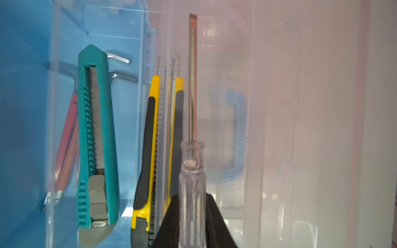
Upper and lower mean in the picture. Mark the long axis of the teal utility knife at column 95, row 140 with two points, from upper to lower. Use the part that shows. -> column 93, row 45 and column 99, row 244
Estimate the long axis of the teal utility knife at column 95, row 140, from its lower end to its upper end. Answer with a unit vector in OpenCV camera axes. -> [-0.05, -1.00, 0.02]
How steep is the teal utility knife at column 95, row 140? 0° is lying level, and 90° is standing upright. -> 2 deg.
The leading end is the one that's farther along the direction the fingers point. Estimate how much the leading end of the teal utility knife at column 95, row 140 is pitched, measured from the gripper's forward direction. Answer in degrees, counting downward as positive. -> -61
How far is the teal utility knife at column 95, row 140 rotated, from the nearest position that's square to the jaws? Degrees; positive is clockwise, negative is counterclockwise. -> -3
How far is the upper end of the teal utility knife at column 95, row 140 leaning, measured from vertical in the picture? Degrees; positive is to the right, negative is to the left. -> -2
